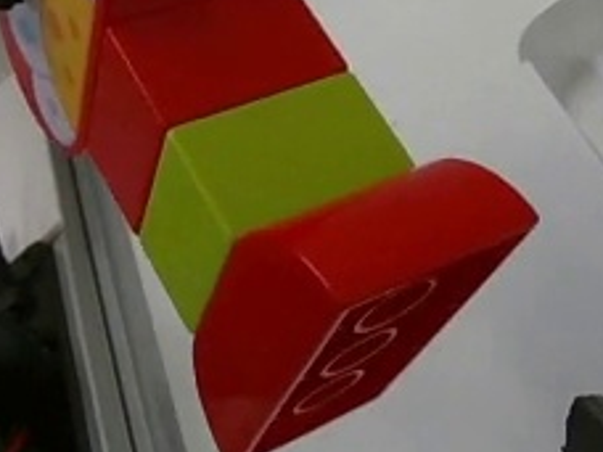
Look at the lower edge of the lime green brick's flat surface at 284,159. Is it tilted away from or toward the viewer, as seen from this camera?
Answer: Toward.
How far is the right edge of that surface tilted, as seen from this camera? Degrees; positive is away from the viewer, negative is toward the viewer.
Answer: 15
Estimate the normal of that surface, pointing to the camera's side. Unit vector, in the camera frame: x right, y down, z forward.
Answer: [0.23, -0.49, -0.84]
